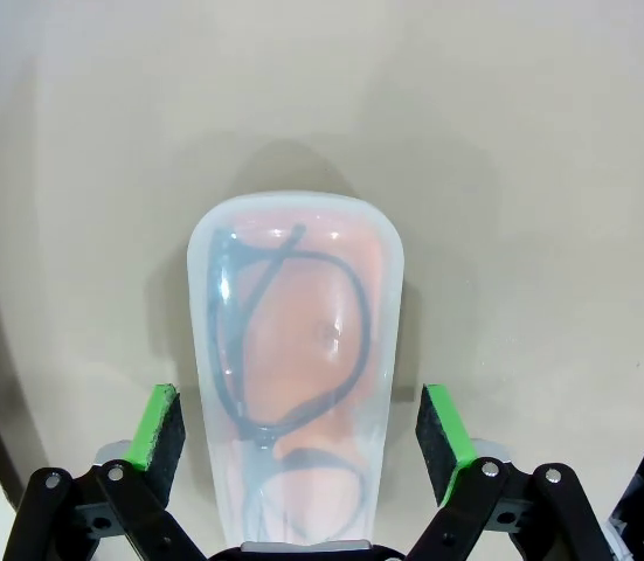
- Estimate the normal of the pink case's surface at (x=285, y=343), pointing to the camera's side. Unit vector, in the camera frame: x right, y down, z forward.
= [0.05, 0.24, -0.97]
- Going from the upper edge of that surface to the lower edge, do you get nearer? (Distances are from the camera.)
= no
